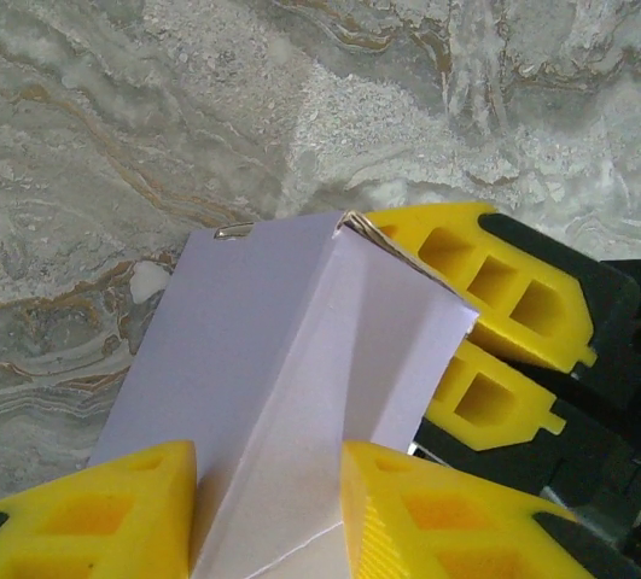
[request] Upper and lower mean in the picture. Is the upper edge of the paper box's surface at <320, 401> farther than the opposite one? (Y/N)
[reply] N
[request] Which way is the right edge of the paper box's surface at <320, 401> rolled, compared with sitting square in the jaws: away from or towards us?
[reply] Away
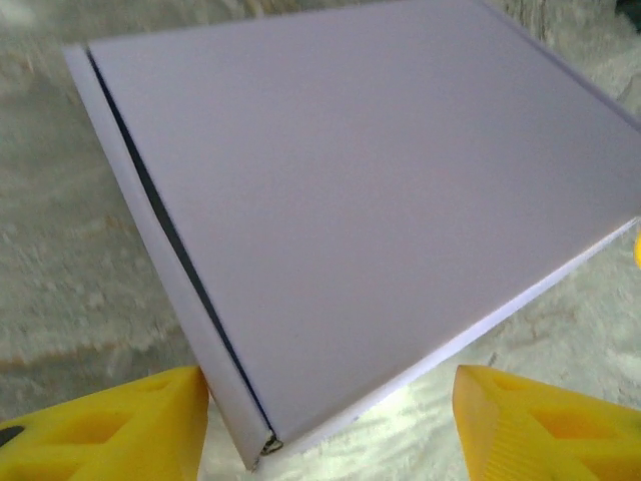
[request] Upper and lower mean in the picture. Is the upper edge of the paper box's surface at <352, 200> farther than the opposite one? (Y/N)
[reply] Y
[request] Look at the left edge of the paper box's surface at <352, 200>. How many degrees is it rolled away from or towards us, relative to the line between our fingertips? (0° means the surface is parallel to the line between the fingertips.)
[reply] Towards by 12 degrees
